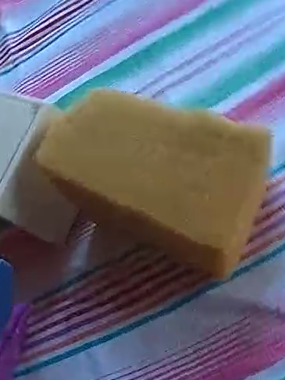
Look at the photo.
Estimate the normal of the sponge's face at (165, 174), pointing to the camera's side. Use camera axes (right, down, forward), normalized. x=-0.26, y=-0.30, z=-0.92
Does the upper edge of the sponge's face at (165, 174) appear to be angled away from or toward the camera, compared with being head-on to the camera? Away from the camera.
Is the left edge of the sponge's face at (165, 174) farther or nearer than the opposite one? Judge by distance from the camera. Farther.
